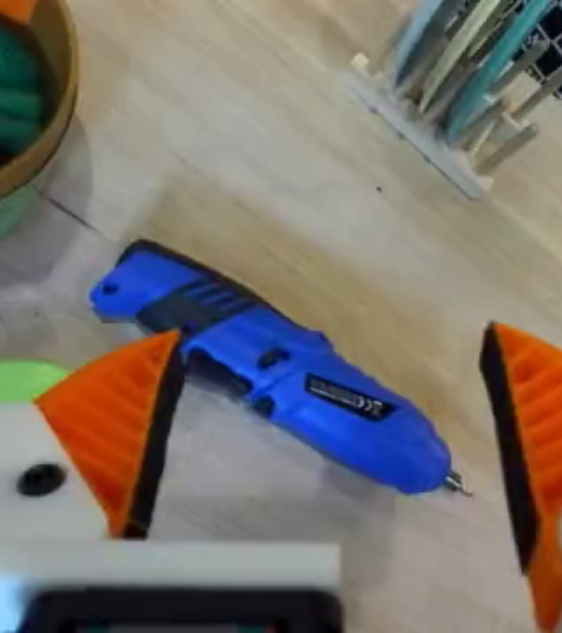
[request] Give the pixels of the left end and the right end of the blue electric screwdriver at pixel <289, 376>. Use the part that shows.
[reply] <116, 257> and <465, 496>
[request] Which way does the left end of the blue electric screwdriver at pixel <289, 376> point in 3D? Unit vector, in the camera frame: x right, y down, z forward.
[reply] [-0.82, -0.57, -0.10]
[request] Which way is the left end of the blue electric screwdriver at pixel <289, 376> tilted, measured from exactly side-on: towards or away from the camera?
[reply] towards
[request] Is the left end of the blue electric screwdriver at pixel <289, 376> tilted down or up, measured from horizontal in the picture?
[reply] up
